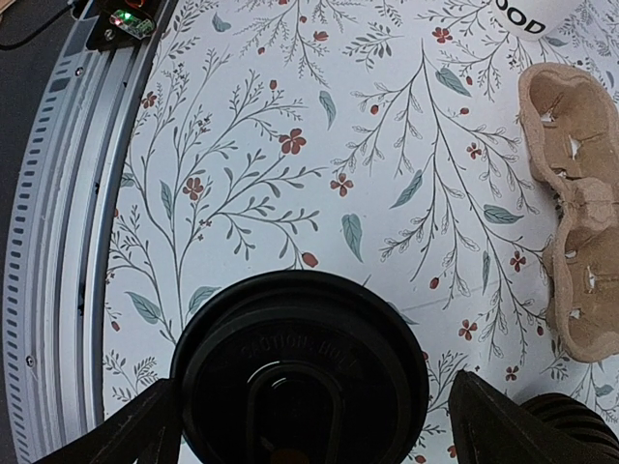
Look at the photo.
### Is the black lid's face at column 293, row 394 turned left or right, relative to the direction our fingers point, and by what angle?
5 degrees left

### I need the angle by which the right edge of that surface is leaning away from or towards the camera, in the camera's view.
9 degrees towards the camera

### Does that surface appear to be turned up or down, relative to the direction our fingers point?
up

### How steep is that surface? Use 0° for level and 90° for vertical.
10 degrees

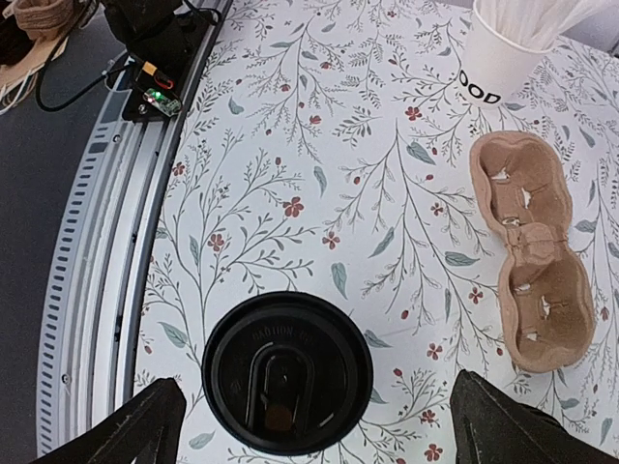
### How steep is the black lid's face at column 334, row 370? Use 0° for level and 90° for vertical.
4 degrees

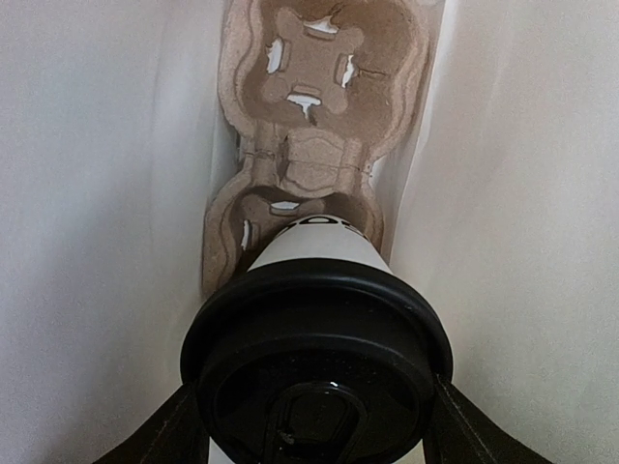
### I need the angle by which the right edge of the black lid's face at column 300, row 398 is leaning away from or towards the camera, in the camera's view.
4 degrees towards the camera

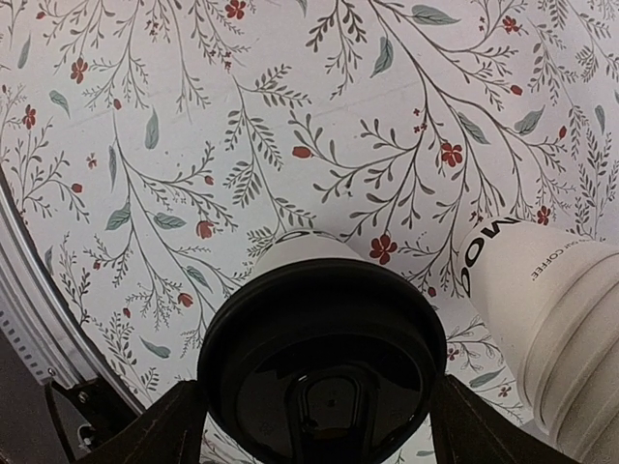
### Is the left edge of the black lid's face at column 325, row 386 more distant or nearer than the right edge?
nearer

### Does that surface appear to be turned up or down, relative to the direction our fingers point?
up

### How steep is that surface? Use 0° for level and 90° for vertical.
6 degrees

